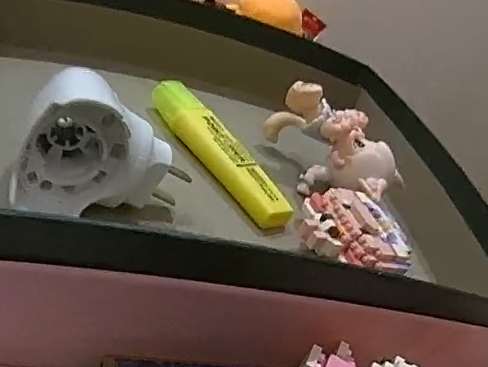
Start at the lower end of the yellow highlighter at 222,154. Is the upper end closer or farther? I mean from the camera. Farther
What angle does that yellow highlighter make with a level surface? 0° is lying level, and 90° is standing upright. 4 degrees
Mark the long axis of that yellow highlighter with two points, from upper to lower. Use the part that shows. 157,86 and 283,226
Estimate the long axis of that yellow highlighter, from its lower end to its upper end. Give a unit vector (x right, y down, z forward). (-0.59, -0.68, 0.43)
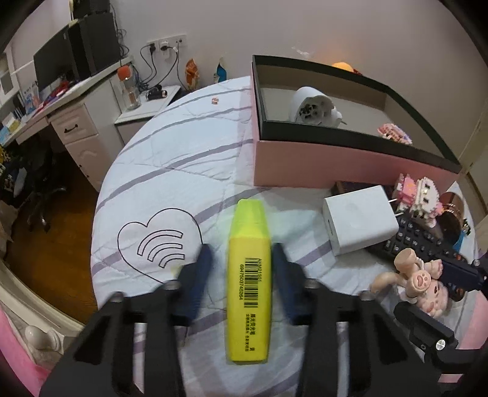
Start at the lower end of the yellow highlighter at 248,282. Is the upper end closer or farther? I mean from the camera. Farther
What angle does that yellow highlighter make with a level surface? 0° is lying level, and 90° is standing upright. 3 degrees
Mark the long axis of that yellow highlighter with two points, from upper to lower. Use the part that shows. 247,199 and 248,363
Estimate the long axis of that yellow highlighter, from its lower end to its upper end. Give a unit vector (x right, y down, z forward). (-0.01, -0.84, 0.55)
